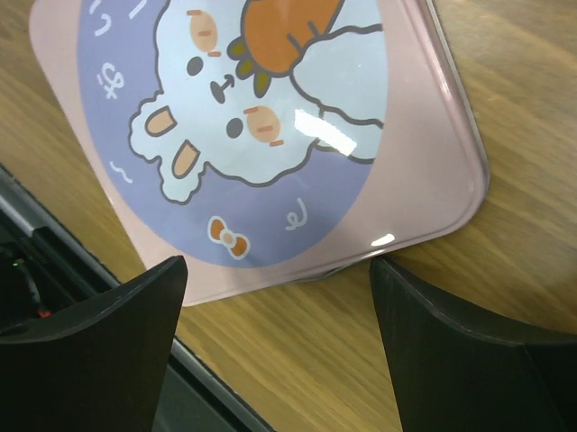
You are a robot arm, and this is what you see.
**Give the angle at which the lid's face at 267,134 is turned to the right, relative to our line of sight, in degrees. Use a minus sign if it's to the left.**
-30

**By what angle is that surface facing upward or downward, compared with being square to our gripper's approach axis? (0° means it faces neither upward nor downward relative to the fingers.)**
up by 30 degrees

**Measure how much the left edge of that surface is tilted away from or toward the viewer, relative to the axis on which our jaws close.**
away by 27 degrees

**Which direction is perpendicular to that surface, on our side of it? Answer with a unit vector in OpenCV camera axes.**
[-0.45, 0.30, -0.84]

